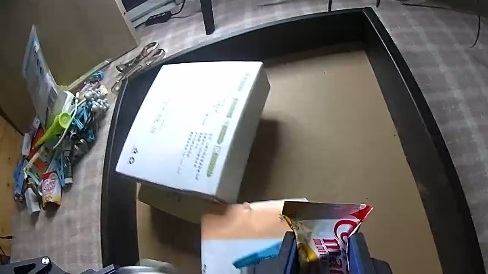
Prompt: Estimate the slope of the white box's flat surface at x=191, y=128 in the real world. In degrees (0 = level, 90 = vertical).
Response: 0 degrees

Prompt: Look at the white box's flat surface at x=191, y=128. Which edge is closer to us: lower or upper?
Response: lower

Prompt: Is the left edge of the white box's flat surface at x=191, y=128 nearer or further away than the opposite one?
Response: further away

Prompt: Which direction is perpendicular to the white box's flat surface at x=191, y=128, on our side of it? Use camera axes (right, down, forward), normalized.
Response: x=-0.33, y=-0.45, z=-0.83

